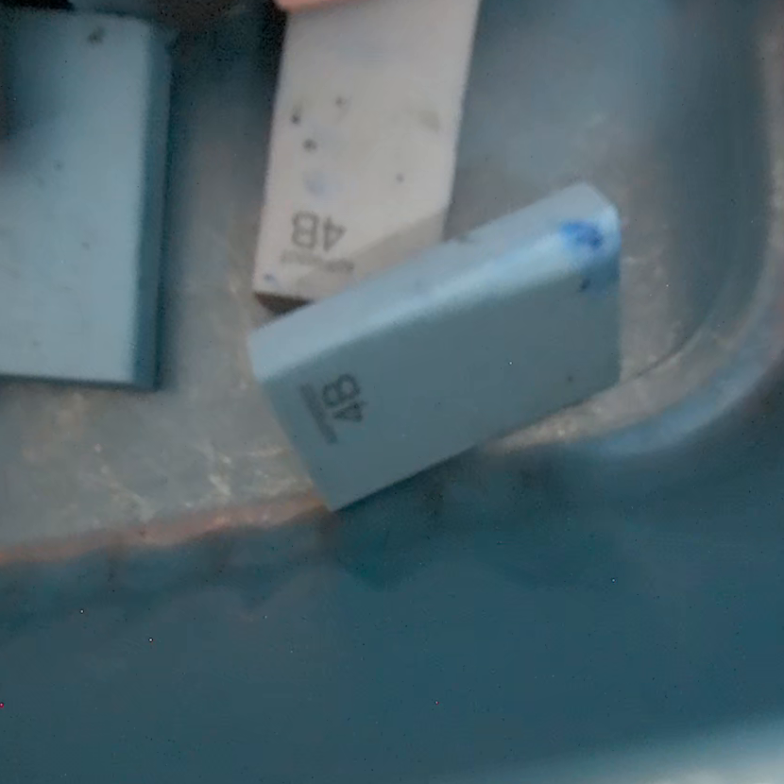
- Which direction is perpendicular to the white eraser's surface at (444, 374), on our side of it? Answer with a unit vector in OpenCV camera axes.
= (0.22, 0.55, -0.81)
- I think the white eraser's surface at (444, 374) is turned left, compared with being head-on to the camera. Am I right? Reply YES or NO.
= NO
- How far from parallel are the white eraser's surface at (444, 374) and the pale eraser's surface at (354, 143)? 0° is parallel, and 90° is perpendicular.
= 41°
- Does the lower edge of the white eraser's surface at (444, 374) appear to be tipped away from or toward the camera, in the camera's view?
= away
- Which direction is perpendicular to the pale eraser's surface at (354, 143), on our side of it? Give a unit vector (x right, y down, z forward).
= (0.00, -0.09, -1.00)
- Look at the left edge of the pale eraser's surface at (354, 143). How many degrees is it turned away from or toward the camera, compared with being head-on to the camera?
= away by 3°
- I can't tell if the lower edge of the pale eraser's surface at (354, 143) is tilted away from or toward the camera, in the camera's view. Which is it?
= toward
